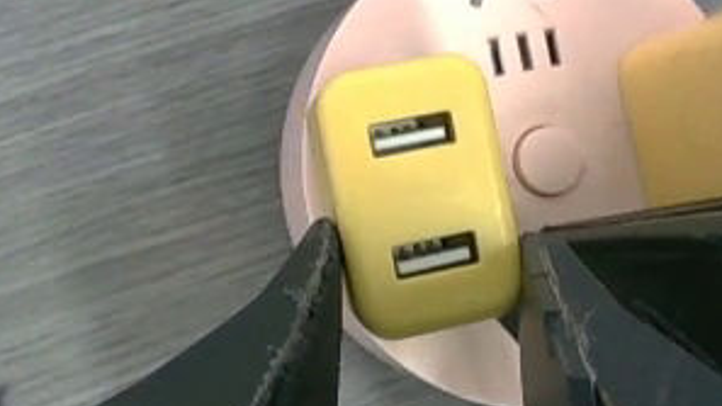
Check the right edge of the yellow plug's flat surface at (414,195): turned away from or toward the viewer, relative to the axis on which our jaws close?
Away
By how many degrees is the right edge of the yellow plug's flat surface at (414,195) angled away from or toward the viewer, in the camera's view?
Away by 8°
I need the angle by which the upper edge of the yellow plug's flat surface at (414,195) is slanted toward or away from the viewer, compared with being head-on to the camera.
0°
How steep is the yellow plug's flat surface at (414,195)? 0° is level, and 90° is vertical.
3°
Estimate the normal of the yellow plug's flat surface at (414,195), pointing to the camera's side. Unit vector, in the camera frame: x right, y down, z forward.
x=0.08, y=0.00, z=-1.00
